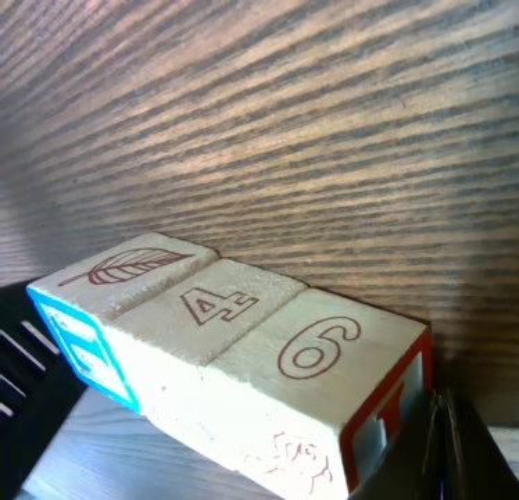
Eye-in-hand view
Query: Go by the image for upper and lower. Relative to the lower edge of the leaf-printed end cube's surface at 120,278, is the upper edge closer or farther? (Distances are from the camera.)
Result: Farther
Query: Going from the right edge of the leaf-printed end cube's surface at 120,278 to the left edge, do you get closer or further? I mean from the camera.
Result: Further
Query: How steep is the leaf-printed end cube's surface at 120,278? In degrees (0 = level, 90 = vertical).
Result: 88 degrees
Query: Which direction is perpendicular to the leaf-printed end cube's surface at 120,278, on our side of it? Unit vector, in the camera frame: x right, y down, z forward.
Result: (-0.22, -0.86, -0.46)
